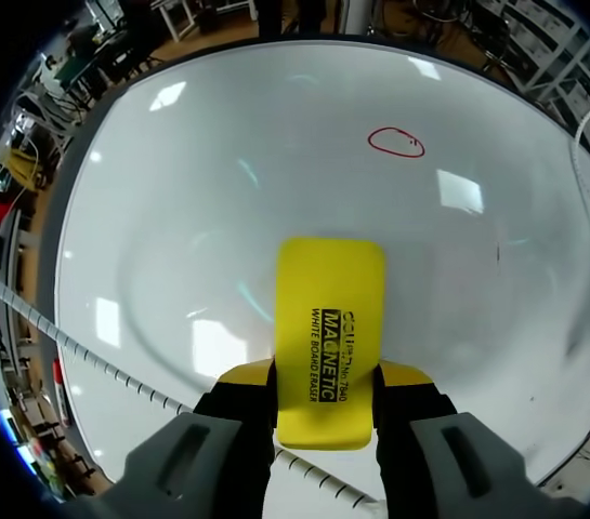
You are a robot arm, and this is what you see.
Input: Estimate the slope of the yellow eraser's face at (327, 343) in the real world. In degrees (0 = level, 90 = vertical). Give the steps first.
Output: Normal (right, down, forward): (-0.10, -0.18, -0.98)
Up: (-0.12, -0.17, -0.98)
Result: 2°.
